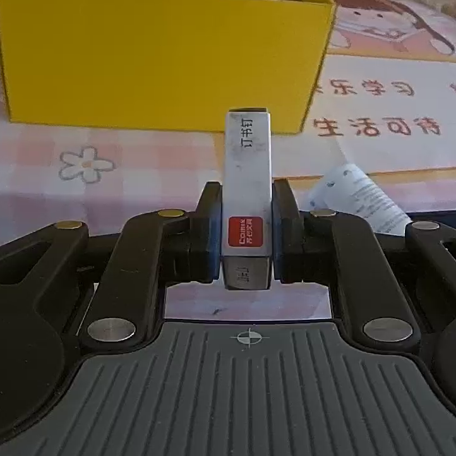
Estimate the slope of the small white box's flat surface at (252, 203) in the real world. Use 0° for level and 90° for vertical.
11 deg
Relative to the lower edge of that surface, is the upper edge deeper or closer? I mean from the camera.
deeper
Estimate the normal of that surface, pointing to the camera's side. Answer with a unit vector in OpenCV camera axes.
[-0.01, -0.55, -0.83]
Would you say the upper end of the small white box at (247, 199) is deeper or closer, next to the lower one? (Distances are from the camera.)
deeper
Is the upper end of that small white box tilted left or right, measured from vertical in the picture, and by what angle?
1 deg right
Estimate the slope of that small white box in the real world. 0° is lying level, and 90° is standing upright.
6 deg
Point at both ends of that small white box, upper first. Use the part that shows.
(248, 109) and (245, 289)
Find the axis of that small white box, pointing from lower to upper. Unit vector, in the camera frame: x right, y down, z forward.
[0.04, -0.84, 0.54]
